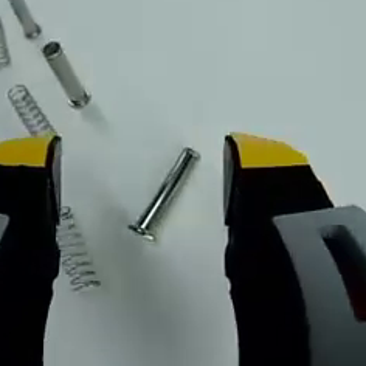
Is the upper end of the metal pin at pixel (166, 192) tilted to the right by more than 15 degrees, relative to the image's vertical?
Yes
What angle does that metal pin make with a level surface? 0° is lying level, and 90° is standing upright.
0 degrees
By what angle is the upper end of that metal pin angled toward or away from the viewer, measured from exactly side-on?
Away from the viewer by 10 degrees
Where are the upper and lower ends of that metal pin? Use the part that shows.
(191, 149) and (139, 234)
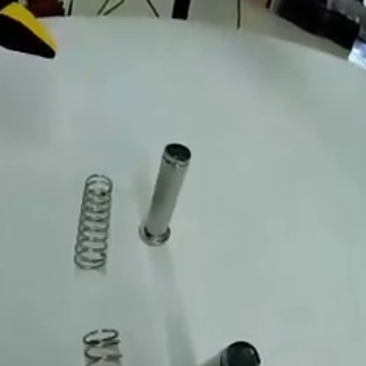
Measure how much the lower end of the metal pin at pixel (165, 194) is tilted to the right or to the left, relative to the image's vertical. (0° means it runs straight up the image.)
To the left by 16 degrees
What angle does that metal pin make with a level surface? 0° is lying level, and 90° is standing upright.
88 degrees
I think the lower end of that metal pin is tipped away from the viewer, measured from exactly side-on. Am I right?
Yes
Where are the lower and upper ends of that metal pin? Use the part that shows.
(150, 245) and (180, 144)
